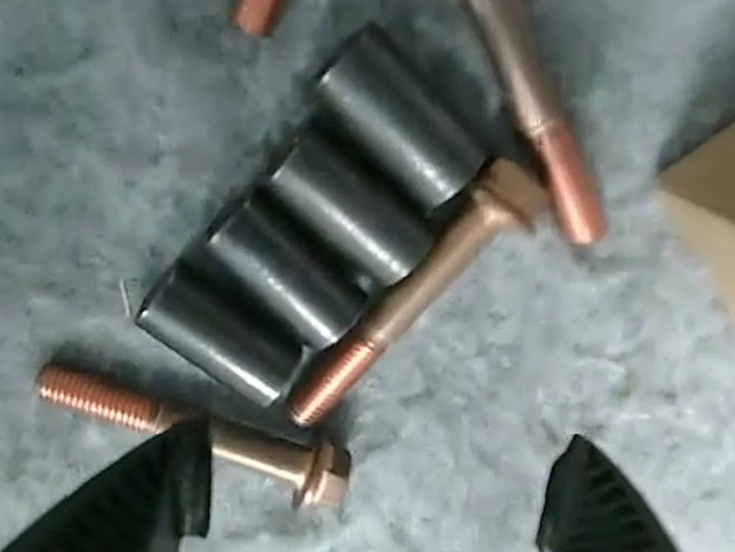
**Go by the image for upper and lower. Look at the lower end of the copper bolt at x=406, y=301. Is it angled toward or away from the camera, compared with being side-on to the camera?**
Away

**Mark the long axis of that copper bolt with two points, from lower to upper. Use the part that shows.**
x=294, y=420 and x=527, y=174

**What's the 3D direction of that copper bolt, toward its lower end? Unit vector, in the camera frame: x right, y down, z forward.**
x=-0.65, y=0.72, z=0.23

